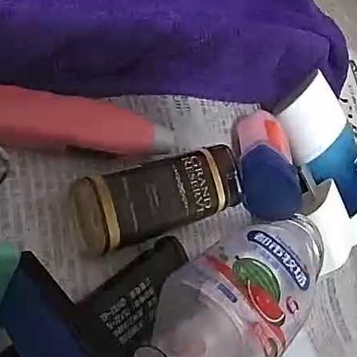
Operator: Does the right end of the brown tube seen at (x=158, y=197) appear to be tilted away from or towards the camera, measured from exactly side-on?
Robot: Away.
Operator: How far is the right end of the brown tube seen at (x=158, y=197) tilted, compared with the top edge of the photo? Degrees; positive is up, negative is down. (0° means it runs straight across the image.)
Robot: 22
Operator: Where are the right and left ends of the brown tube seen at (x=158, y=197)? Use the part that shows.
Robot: (x=236, y=163) and (x=77, y=226)
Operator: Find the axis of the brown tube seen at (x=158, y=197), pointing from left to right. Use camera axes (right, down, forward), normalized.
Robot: x=0.62, y=-0.20, z=0.76
